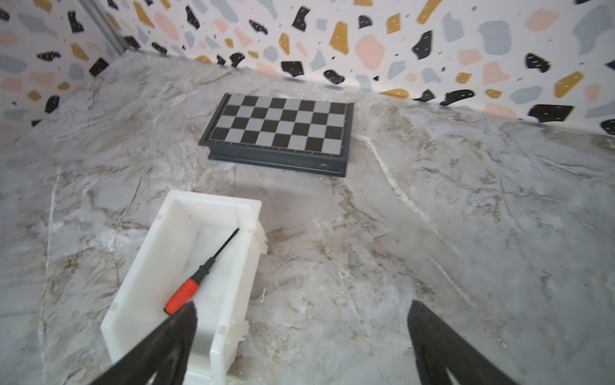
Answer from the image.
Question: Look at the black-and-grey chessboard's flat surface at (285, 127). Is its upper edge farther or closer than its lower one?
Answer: Farther.

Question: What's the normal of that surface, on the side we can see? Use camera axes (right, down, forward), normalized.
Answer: (-0.06, -0.49, -0.87)

